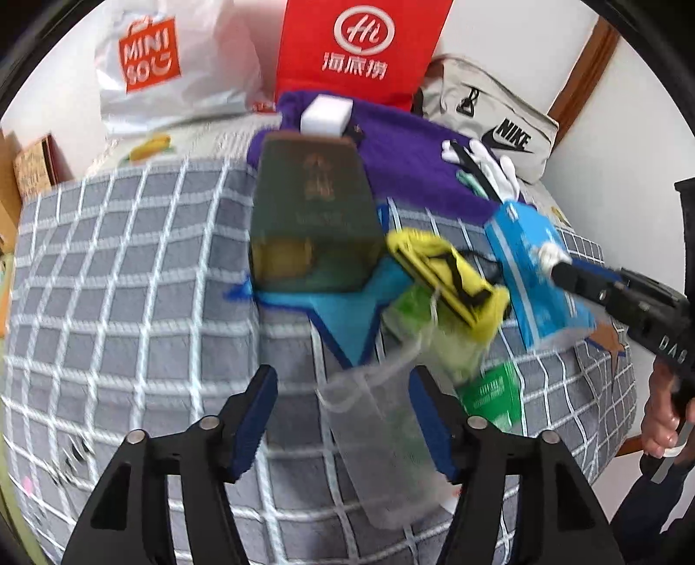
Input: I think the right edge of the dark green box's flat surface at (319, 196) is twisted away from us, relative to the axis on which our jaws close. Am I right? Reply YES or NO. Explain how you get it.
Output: Normal (right, down, forward): [0.24, -0.50, -0.83]
Line between the fingertips: [1.00, 0.01, 0.03]
Result: YES
